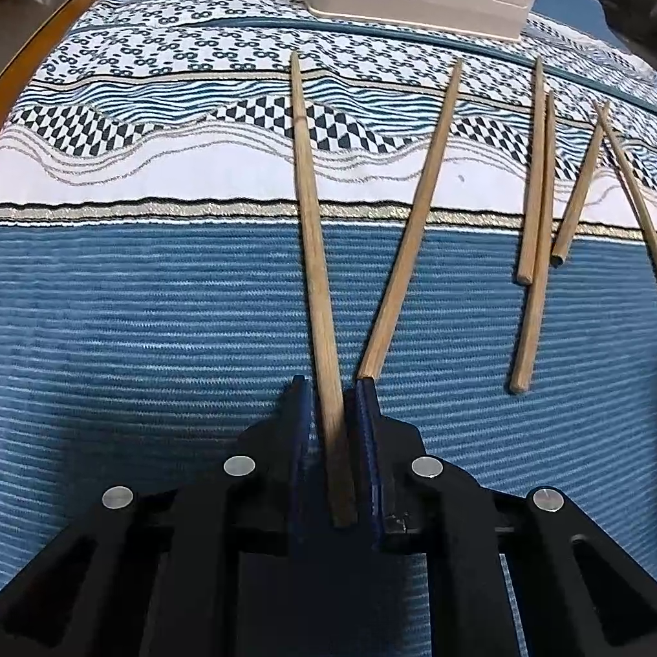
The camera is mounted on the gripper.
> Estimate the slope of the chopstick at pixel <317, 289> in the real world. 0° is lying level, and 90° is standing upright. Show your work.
Ends: upper <292, 50>; lower <346, 526>
Axis, lower to upper (right, down, forward): (-0.11, -0.94, 0.33)
Up: (0.13, -0.35, -0.93)
Result: 0°
